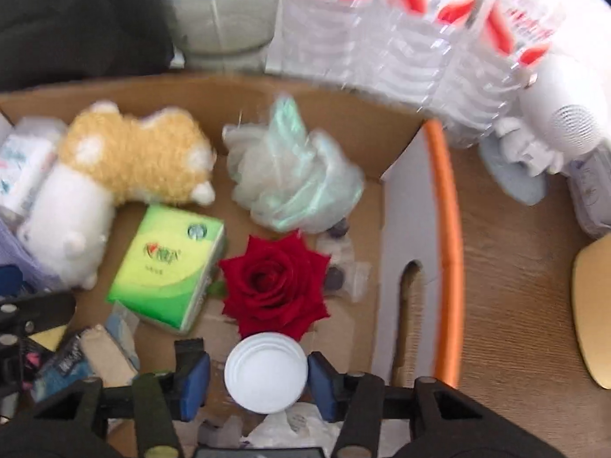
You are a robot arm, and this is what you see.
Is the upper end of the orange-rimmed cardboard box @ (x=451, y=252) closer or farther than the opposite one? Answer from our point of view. farther
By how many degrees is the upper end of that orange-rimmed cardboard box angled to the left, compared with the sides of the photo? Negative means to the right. 3
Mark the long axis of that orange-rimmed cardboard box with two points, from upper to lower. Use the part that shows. (x=433, y=119) and (x=447, y=386)
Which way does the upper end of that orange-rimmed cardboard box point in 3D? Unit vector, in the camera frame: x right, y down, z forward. (0.13, -0.87, 0.48)
